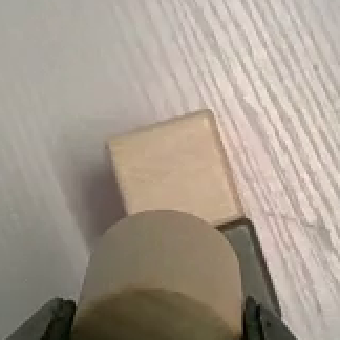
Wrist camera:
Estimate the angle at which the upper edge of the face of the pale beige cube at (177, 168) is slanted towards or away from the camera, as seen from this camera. 3 degrees away
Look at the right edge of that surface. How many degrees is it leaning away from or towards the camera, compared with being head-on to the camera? 6 degrees away
